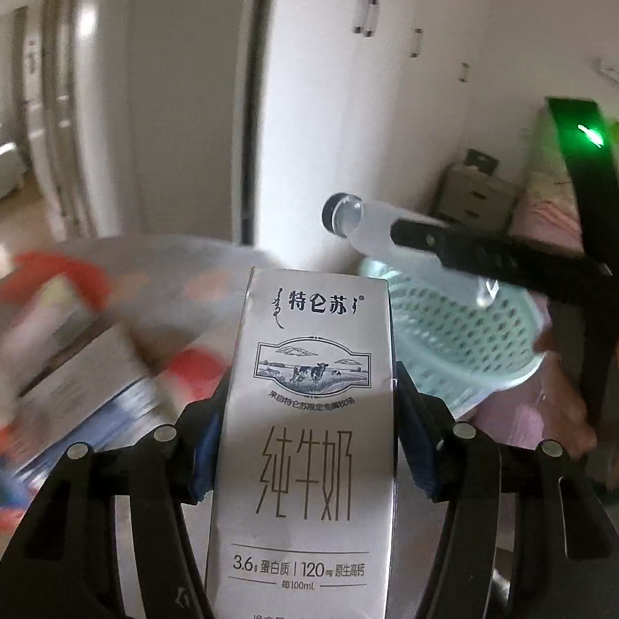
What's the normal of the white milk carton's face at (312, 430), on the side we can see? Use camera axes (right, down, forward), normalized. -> x=0.04, y=-0.58, z=-0.81
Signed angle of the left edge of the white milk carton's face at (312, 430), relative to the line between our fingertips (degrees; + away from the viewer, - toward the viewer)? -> -2
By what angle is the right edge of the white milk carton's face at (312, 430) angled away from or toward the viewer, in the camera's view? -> 2° away
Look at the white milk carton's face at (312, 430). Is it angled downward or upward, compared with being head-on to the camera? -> up
